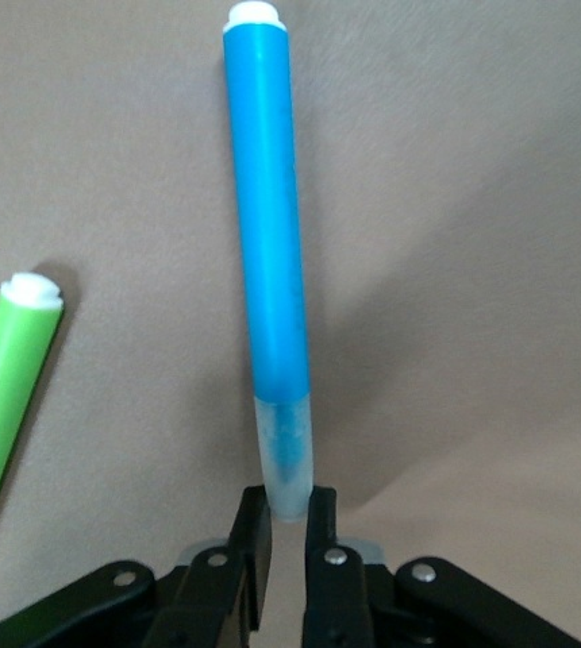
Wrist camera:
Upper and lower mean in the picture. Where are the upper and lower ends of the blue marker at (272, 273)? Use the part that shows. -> (251, 1) and (293, 519)
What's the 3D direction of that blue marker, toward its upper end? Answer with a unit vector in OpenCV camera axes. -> [-0.07, -0.97, -0.21]
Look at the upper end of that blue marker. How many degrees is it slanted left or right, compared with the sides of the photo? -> left by 5°
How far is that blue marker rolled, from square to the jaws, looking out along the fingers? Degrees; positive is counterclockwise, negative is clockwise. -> 3
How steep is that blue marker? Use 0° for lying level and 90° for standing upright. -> 0°
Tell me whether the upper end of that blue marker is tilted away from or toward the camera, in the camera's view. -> toward the camera
